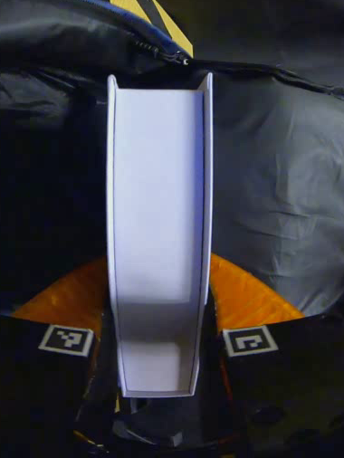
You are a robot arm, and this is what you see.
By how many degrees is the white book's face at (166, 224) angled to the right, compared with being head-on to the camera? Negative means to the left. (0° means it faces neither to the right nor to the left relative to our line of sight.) 3
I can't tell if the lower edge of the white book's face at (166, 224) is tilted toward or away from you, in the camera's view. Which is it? Away
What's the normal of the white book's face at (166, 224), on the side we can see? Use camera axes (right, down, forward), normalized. x=0.07, y=0.22, z=-0.97
